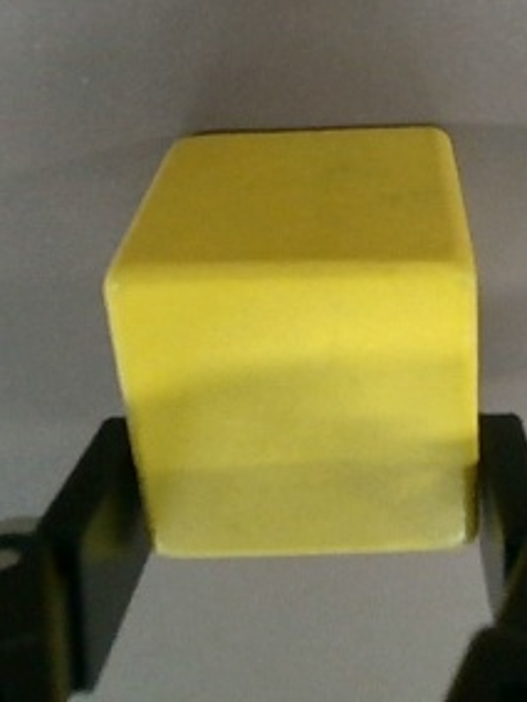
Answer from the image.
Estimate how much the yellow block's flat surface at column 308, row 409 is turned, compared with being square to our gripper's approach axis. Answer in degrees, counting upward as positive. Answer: -12
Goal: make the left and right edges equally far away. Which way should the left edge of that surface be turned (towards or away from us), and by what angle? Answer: Turn it 6° towards us
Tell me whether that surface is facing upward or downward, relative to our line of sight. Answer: Down
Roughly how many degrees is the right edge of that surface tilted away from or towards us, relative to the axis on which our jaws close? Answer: 2° towards
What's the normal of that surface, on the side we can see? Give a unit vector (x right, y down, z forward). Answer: [-0.13, 0.54, -0.83]
